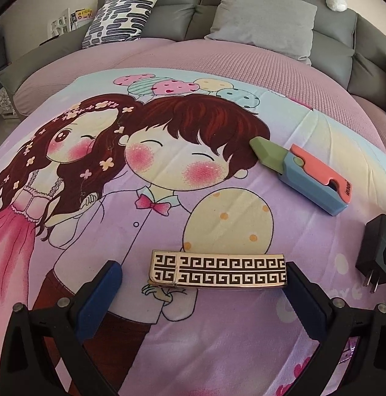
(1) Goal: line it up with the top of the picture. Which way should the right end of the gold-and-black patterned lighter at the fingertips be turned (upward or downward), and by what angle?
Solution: turn it upward by 2°
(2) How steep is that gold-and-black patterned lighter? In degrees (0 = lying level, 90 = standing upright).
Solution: 2°
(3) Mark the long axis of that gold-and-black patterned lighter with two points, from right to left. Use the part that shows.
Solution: (287,271) and (149,265)
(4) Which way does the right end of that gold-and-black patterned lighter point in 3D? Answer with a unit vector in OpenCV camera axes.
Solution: [1.00, 0.07, -0.04]
